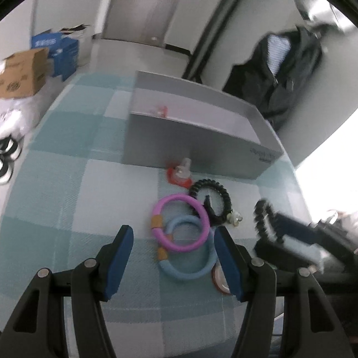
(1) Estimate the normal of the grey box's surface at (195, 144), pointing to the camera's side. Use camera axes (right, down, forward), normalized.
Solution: x=0.11, y=0.84, z=-0.53
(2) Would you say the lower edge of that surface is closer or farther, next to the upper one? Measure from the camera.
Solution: Farther.
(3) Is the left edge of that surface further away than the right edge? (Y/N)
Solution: N
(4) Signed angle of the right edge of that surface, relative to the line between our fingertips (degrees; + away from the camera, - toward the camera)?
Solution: 5
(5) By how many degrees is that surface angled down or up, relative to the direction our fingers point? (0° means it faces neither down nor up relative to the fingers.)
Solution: 45° down.
